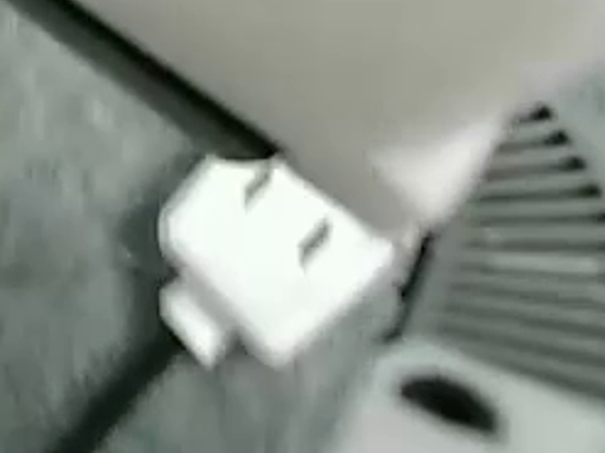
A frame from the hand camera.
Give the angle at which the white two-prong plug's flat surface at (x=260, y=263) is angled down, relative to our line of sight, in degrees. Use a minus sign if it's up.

-7

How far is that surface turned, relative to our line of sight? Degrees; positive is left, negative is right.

2

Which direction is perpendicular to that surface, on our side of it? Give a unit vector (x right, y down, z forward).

(0.00, -0.15, -0.99)

